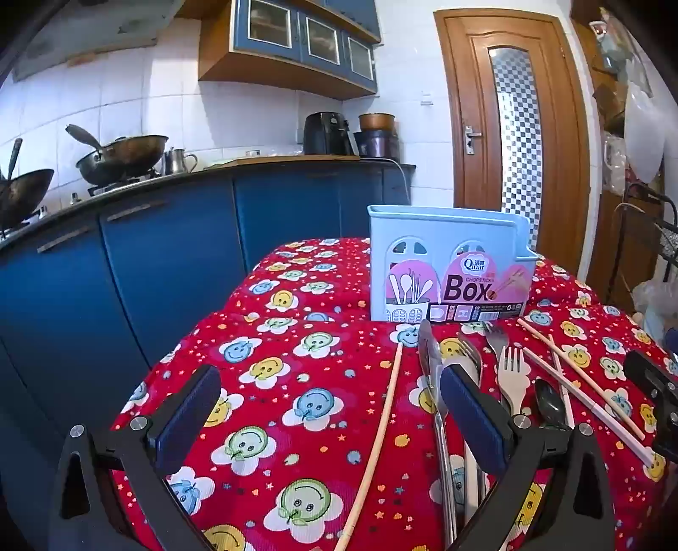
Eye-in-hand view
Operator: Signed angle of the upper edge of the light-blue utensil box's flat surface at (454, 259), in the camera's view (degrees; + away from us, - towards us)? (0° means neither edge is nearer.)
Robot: -19
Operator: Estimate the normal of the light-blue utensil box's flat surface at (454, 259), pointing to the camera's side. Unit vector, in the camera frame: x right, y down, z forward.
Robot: [-0.10, 0.37, -0.92]
